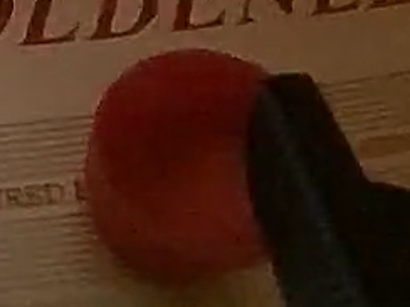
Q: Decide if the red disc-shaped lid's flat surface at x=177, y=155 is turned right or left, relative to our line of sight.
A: right
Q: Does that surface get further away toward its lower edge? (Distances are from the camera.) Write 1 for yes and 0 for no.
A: 0
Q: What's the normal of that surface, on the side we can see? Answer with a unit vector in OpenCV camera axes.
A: x=0.27, y=-0.26, z=-0.92
